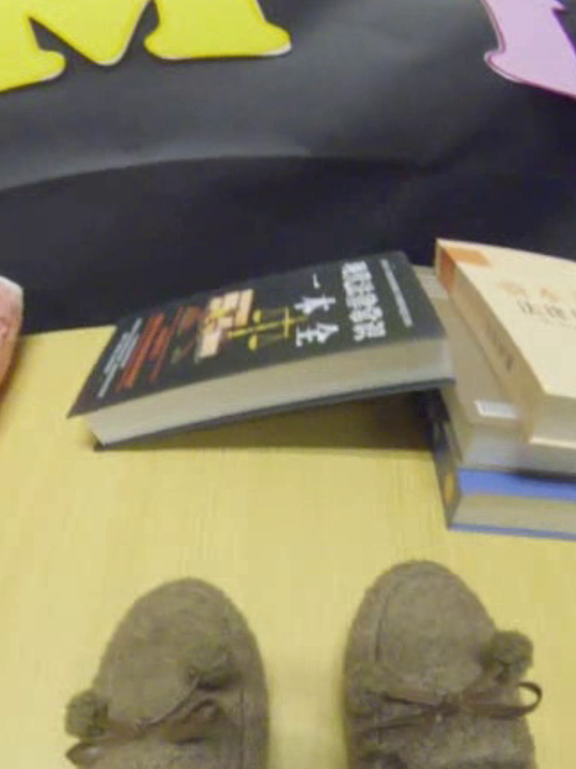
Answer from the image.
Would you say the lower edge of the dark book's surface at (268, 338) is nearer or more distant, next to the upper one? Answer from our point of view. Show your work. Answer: Normal (right, down, forward): x=-0.33, y=-0.77, z=-0.55
Result: Nearer
